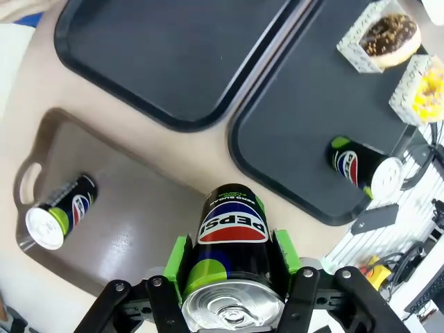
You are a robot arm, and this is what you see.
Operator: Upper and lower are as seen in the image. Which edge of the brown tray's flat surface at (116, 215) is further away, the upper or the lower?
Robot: the lower edge
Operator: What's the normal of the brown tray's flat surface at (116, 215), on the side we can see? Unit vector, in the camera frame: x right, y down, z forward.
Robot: [0.08, 0.32, -0.94]
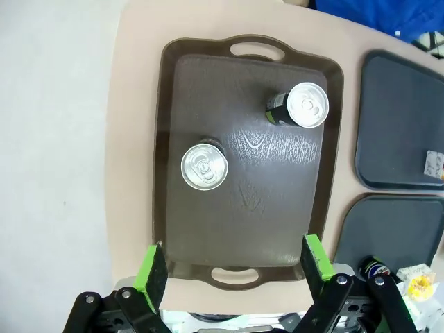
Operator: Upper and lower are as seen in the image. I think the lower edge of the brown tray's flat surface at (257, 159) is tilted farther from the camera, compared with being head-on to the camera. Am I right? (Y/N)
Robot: Y
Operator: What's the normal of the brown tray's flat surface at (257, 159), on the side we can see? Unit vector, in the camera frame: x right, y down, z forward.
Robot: [0.04, 0.18, -0.98]
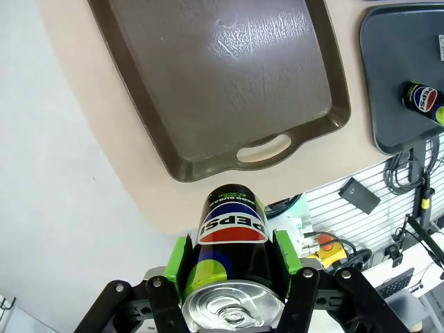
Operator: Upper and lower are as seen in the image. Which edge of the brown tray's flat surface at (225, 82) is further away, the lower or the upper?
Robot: the lower edge
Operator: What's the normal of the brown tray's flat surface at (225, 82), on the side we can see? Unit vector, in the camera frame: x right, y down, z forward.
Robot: [0.07, 0.47, -0.88]
